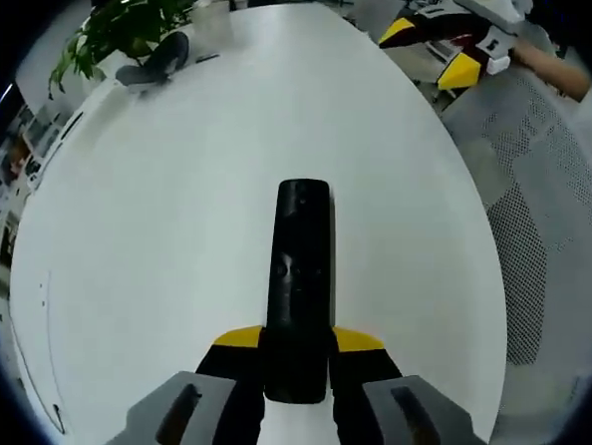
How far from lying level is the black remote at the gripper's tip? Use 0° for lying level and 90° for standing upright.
1 deg

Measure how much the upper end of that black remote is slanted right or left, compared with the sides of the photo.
4 deg right

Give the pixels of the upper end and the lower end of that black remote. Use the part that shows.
(308, 179) and (291, 403)

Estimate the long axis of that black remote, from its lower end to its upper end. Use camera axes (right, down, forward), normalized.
x=0.08, y=-0.91, z=0.42

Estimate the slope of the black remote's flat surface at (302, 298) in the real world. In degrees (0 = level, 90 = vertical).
2 deg

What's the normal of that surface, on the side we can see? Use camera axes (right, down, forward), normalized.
x=-0.02, y=-0.41, z=-0.91

